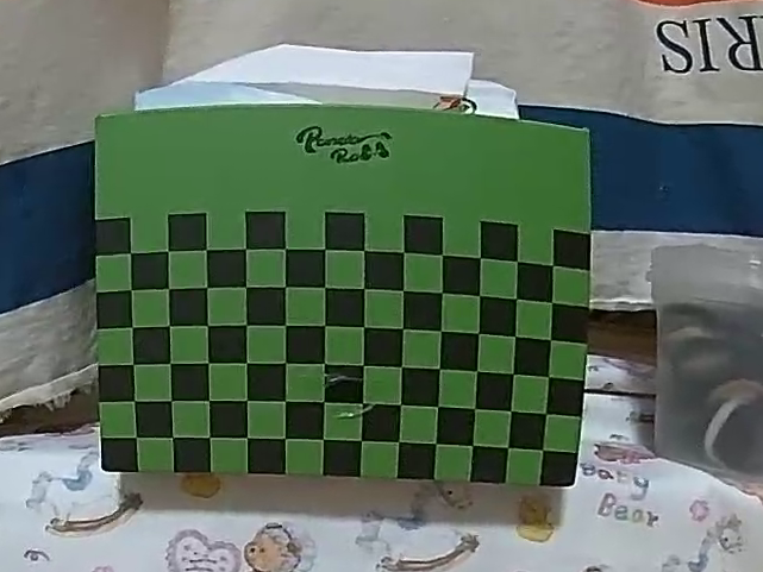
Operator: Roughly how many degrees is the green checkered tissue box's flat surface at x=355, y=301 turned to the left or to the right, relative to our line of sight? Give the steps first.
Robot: Normal (right, down, forward): (0.09, -0.02, -1.00)
Result: 3° right.
